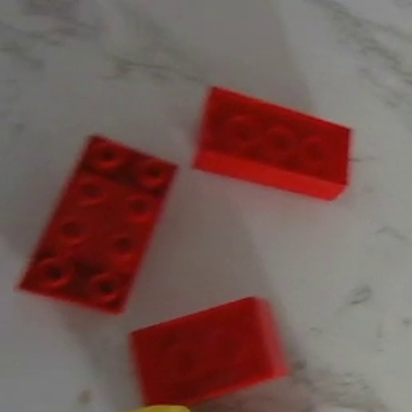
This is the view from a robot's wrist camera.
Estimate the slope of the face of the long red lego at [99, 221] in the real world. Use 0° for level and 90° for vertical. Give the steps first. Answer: Normal (right, down, forward): (0.21, -0.31, -0.93)
Up: (0.21, -0.35, -0.91)
Result: 2°
